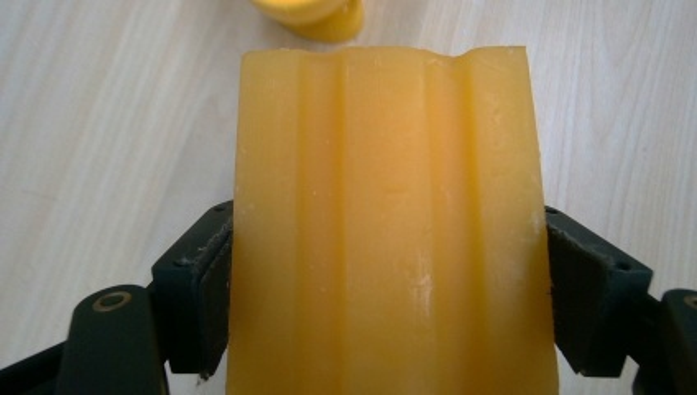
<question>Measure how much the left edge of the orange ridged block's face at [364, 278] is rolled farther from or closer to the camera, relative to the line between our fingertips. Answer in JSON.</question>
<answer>{"direction": "farther", "degrees": 1}</answer>
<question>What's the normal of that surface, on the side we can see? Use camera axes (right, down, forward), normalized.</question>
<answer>x=-0.02, y=-0.14, z=-0.99</answer>
